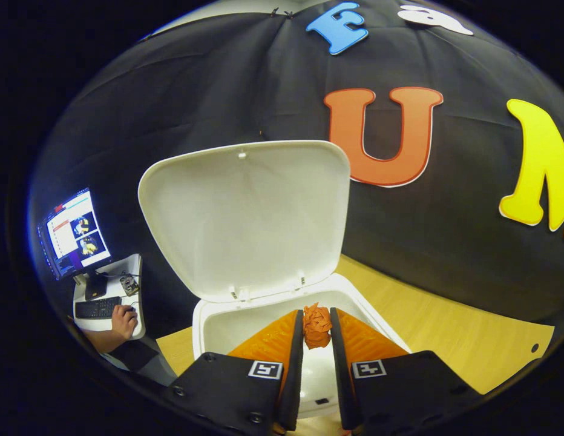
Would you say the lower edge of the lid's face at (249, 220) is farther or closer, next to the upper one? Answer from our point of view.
farther
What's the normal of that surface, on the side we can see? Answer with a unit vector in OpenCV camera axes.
(0.25, 0.43, -0.87)
